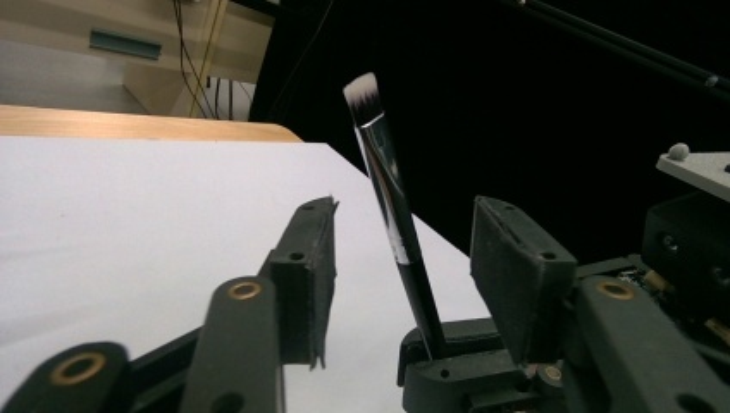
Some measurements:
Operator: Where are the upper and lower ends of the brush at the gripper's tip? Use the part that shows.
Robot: column 357, row 76 and column 438, row 358
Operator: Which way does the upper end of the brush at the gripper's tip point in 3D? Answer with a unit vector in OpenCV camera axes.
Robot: [-0.28, -0.81, -0.51]
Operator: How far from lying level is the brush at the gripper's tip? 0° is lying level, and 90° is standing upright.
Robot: 49 degrees
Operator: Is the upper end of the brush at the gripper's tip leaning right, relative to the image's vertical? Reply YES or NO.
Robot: NO
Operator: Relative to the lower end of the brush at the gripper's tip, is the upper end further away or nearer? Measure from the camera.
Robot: Nearer
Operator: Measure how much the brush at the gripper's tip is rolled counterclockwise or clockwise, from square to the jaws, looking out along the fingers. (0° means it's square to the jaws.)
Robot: Counterclockwise by 16 degrees
